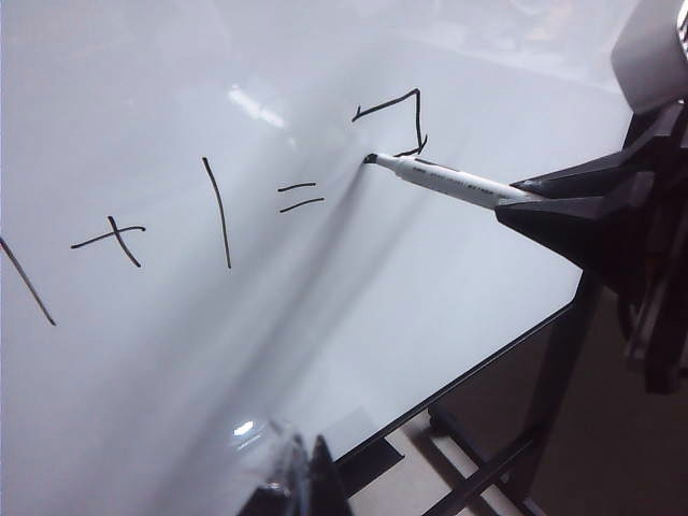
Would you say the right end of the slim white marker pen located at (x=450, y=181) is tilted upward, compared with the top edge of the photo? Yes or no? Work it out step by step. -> Ends: right (x=541, y=206); left (x=365, y=156)
Result: no
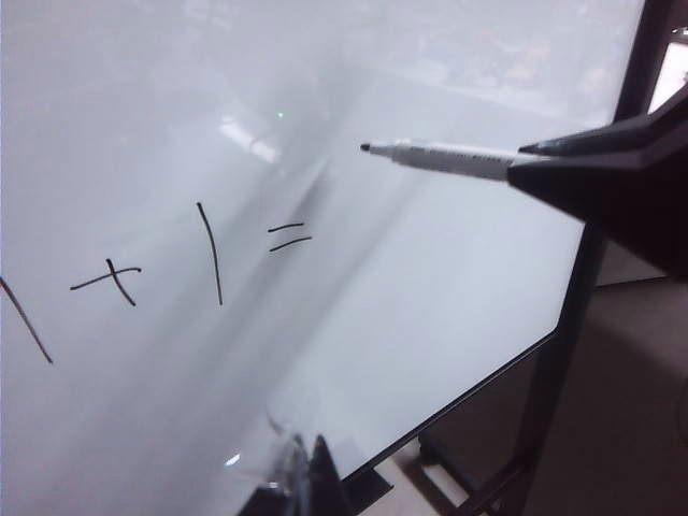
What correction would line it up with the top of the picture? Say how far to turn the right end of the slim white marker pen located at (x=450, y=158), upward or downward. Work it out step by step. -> Ends: right (x=547, y=169); left (x=360, y=148)
Result: turn it 6 degrees up
